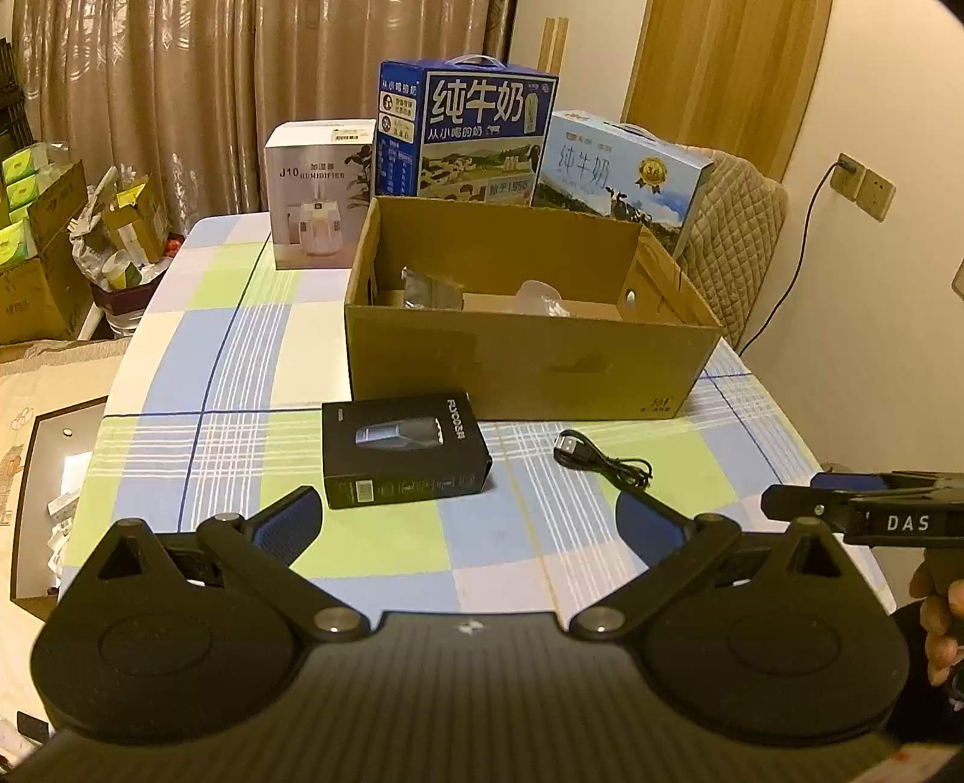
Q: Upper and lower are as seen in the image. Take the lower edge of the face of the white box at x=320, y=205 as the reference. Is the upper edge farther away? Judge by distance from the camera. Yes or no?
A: No
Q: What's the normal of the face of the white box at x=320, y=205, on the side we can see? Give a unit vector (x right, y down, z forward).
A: x=0.17, y=0.73, z=-0.66
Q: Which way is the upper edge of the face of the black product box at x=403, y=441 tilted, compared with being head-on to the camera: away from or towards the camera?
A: Away
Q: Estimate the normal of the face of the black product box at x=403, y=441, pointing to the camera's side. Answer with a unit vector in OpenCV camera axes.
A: x=0.14, y=-0.70, z=-0.70
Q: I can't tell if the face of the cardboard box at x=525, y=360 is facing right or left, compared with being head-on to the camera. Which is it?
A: Right
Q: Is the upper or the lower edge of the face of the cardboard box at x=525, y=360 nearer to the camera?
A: Upper
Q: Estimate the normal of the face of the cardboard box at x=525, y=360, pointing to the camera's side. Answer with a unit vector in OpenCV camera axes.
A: x=0.10, y=0.73, z=-0.68
